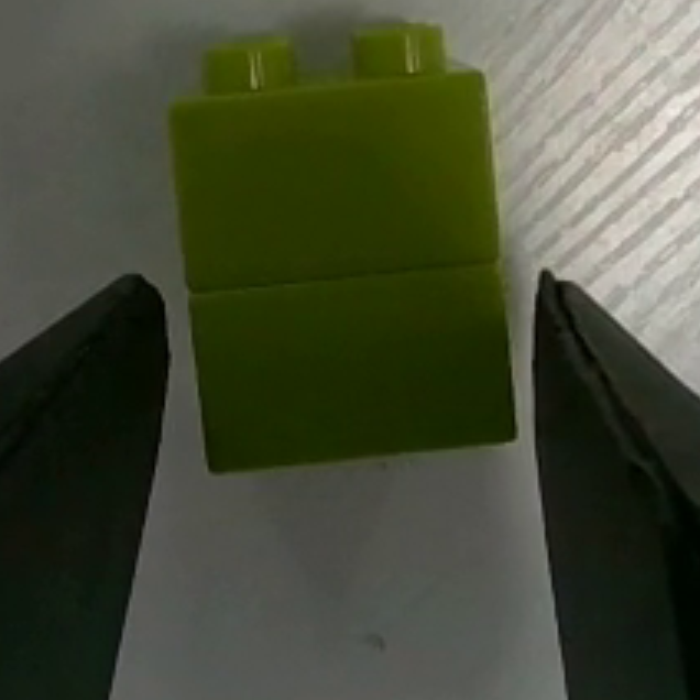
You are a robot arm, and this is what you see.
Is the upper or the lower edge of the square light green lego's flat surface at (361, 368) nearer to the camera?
Upper.
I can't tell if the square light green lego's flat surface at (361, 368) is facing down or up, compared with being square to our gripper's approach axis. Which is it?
Up.
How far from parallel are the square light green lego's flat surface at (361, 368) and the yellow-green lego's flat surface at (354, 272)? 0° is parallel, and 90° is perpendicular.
1 deg.
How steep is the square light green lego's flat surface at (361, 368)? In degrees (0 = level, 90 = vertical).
1 deg.
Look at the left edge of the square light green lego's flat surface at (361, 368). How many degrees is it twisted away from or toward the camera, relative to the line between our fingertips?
3 deg toward.
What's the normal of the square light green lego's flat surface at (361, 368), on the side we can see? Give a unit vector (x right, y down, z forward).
[0.00, 0.24, -0.97]
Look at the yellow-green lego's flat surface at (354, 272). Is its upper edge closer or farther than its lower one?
Closer.
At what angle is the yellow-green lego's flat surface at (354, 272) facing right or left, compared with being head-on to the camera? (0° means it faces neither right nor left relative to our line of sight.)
1 deg right.
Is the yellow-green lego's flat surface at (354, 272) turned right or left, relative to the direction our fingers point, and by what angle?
5 deg right.
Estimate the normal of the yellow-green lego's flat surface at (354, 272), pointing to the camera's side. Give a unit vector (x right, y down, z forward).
[0.02, 0.23, -0.97]
